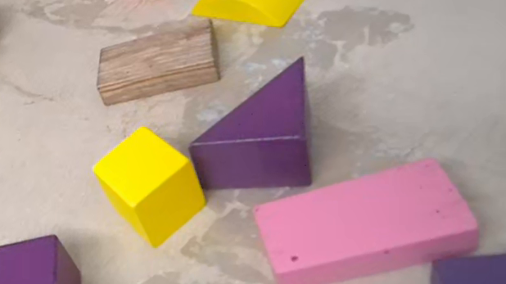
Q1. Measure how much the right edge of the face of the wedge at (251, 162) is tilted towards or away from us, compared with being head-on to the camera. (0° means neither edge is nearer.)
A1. 2 degrees towards us

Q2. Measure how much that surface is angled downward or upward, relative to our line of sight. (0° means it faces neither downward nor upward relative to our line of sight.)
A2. 50 degrees downward

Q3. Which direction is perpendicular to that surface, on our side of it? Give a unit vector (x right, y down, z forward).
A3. [-0.02, 0.74, -0.67]

